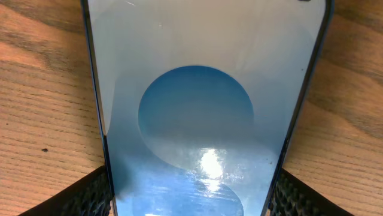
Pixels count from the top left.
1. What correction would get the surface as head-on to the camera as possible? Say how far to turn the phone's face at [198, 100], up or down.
turn it up by 21°
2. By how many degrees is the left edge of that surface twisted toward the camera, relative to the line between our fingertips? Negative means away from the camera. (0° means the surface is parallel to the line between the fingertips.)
-1
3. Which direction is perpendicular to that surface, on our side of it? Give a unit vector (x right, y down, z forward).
[-0.02, 0.39, -0.92]
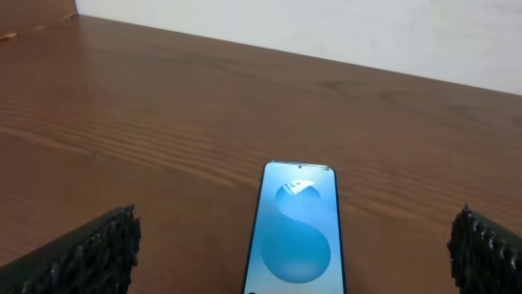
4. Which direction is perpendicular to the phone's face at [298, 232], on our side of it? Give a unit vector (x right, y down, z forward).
[0.05, -0.77, -0.63]
